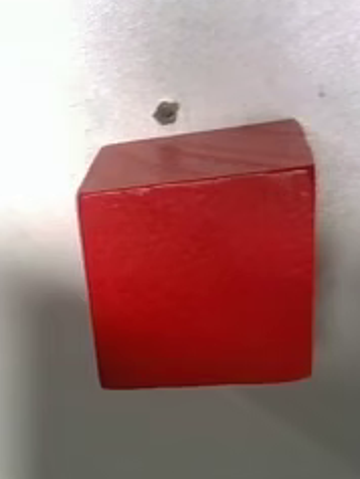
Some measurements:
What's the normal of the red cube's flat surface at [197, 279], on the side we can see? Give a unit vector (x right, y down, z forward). x=-0.04, y=0.25, z=-0.97
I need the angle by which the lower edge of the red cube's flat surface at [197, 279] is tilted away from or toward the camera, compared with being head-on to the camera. 17° away.
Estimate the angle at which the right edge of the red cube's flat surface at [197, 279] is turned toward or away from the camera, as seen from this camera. 1° toward.
